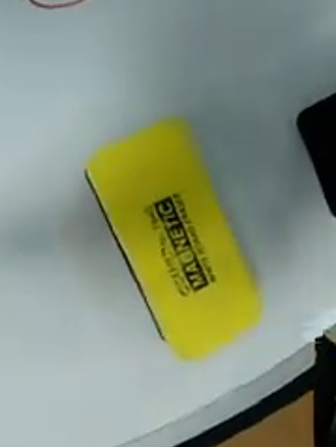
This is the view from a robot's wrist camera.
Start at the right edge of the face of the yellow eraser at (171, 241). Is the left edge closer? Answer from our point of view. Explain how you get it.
Normal (right, down, forward): [0.28, 0.01, -0.96]
Result: yep
